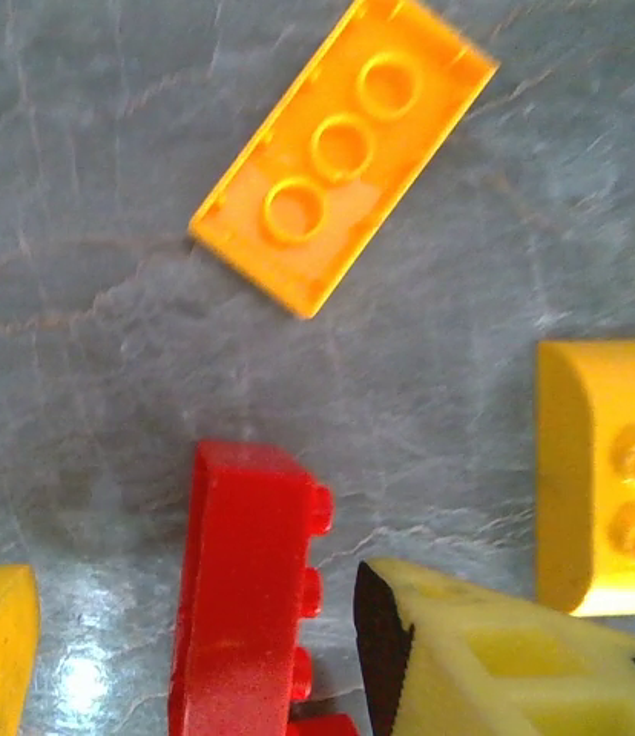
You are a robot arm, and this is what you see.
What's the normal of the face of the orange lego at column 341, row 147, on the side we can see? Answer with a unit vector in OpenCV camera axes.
[0.24, 0.05, -0.97]

